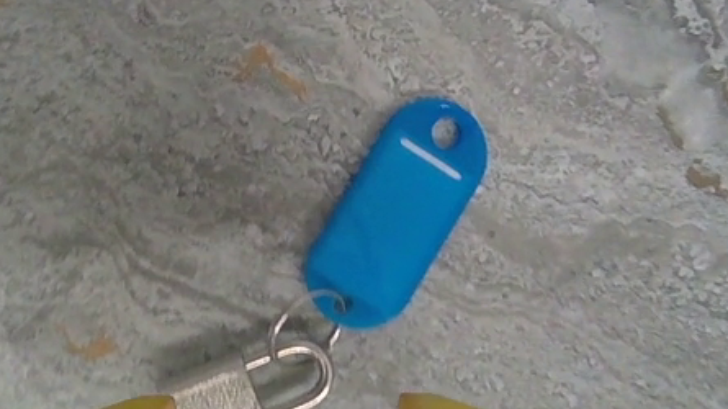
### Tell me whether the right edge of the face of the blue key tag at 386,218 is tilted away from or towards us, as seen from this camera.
away

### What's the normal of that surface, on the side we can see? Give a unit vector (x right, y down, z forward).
x=0.22, y=0.05, z=-0.97

